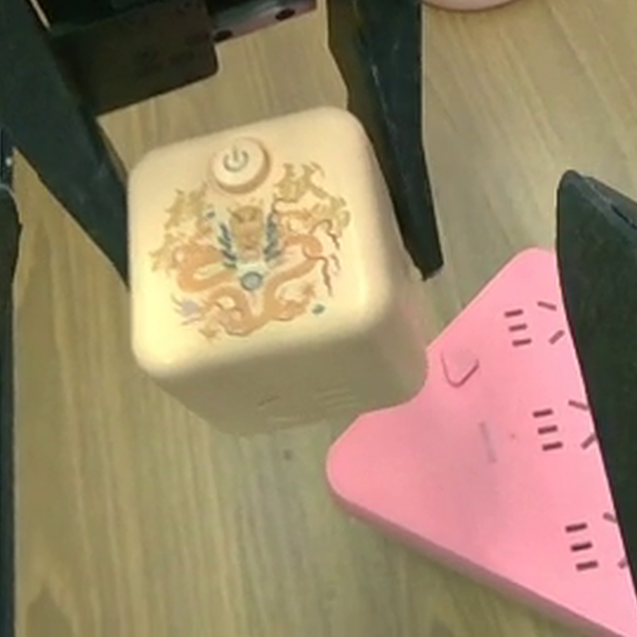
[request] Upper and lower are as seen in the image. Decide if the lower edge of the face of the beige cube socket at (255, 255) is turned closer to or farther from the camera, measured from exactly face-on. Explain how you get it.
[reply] Normal (right, down, forward): (-0.20, -0.34, -0.92)
Result: Closer to the camera
